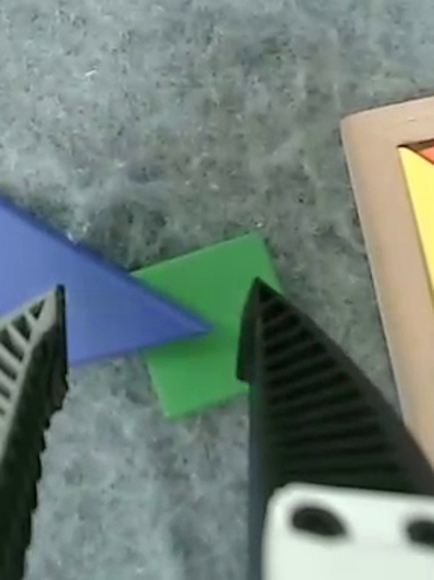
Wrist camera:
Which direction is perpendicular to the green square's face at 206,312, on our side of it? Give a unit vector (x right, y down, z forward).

(0.05, 0.01, -1.00)

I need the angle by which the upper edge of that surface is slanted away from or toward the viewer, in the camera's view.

3° toward

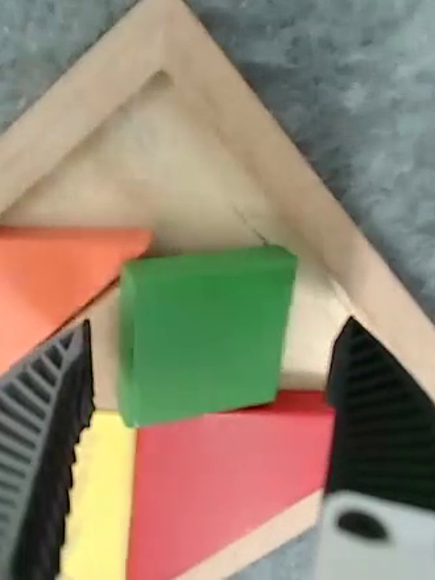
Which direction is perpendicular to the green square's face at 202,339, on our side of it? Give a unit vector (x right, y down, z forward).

(0.37, 0.43, -0.82)

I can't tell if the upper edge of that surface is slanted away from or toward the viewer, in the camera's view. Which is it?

toward

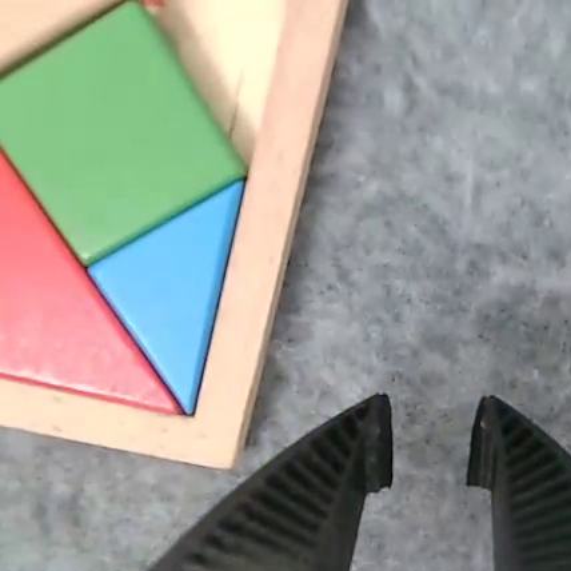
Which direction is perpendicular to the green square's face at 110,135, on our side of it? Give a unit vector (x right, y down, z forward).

(-0.15, 0.10, -0.98)

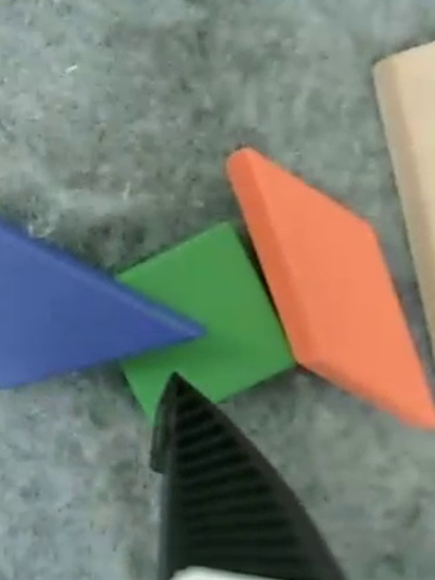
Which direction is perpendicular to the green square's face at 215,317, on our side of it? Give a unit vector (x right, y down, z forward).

(0.20, 0.02, -0.98)

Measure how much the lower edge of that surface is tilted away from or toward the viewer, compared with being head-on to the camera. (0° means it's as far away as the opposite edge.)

4° away

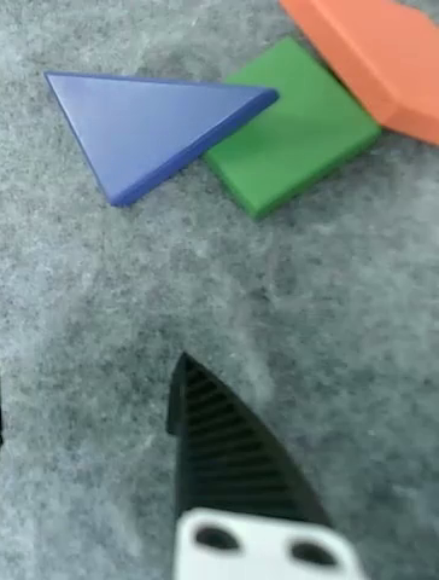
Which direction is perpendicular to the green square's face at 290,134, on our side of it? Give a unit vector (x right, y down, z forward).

(-0.01, -0.22, -0.98)

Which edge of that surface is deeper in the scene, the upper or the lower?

upper

